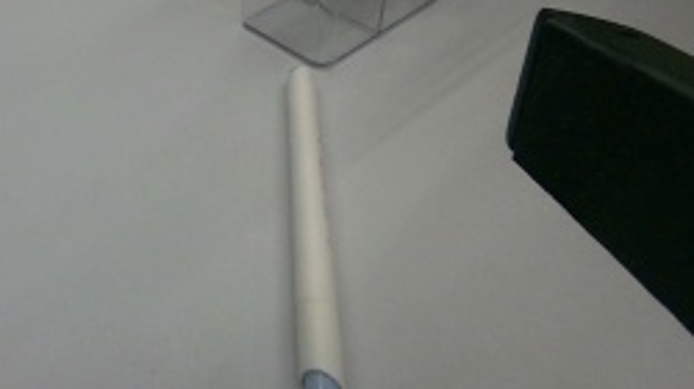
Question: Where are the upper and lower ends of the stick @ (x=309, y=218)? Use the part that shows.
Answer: (x=299, y=67) and (x=320, y=388)

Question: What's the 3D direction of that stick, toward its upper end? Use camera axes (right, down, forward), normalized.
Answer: (-0.08, -0.76, 0.64)

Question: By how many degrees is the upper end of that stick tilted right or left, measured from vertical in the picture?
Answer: left by 4 degrees

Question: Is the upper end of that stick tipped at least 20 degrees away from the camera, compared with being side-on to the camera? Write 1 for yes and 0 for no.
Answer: 1

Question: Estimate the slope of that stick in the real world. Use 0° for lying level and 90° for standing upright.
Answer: 1 degree

